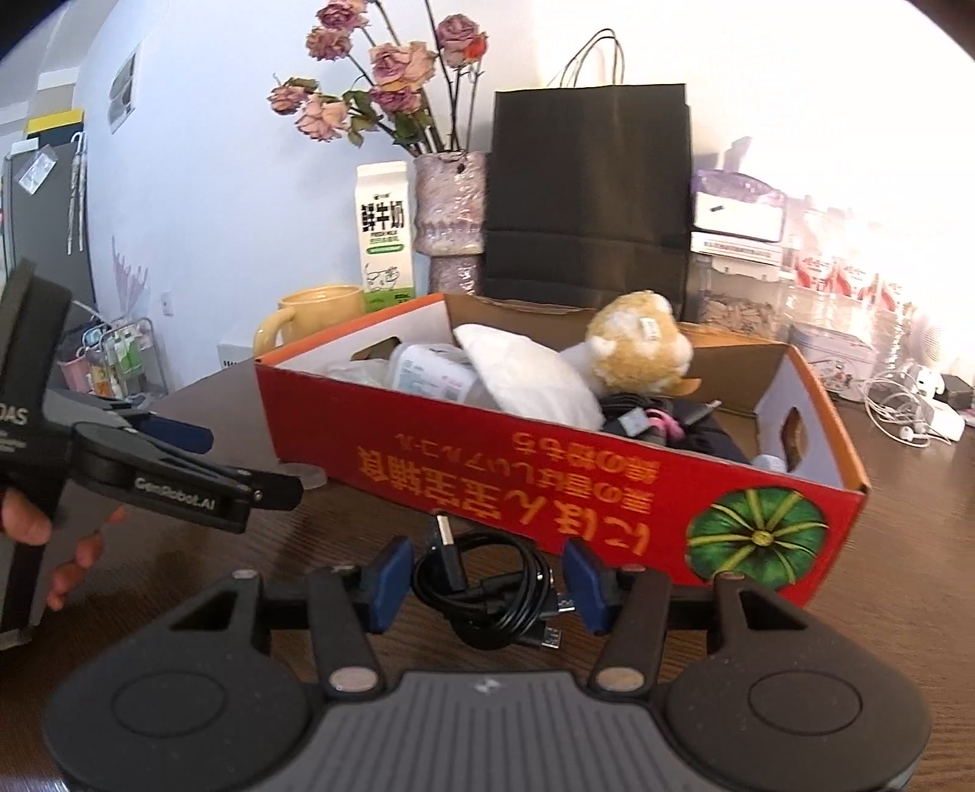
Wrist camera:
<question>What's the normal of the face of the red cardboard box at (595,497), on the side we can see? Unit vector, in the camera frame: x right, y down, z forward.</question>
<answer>x=-0.45, y=0.39, z=-0.80</answer>
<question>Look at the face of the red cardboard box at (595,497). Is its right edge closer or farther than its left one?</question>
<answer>closer</answer>
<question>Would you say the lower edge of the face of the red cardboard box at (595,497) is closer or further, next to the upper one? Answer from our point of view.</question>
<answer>further</answer>
